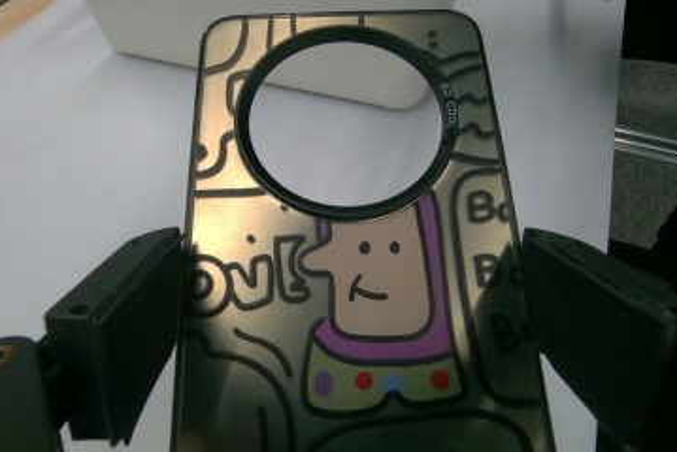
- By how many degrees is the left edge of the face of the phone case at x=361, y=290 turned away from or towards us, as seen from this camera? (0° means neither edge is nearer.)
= Towards us by 6 degrees
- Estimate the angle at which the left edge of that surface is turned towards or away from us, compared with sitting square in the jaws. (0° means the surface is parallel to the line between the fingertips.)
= Away from us by 2 degrees
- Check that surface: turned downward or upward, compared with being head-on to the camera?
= Upward
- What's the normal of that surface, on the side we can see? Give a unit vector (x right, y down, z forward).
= x=0.04, y=-0.32, z=-0.94
